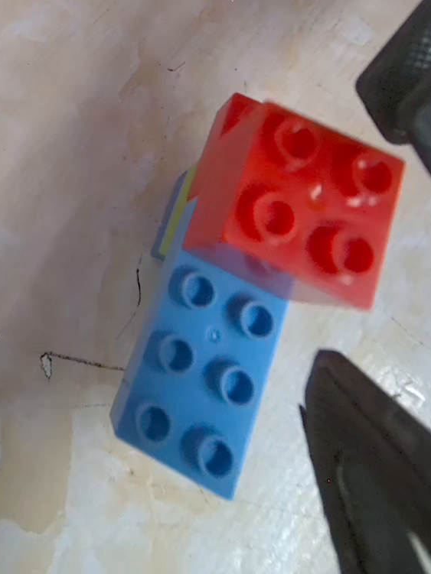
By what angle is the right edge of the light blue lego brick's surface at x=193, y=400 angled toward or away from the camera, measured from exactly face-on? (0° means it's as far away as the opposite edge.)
10 deg away.

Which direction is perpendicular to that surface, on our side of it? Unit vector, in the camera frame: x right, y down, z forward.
x=0.22, y=-0.04, z=-0.97

